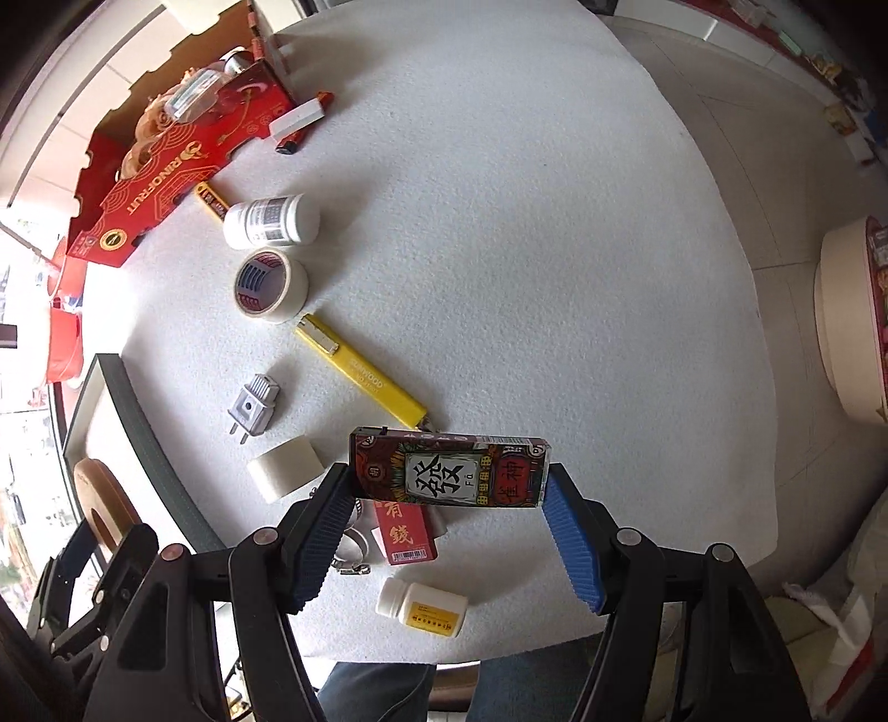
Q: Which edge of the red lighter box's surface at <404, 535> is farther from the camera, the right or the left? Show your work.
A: Normal (right, down, forward): (-0.13, -0.21, -0.97)
Result: left
